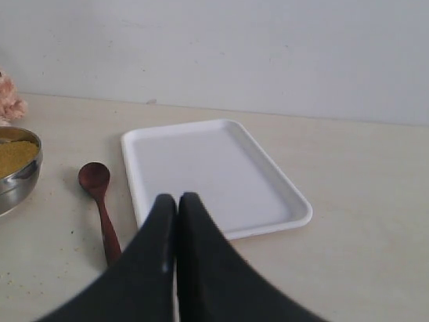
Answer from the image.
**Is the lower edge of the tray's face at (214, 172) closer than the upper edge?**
yes

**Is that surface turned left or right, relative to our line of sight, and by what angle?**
right by 5 deg

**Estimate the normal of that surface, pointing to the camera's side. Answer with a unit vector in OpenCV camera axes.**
x=0.05, y=-0.85, z=-0.53

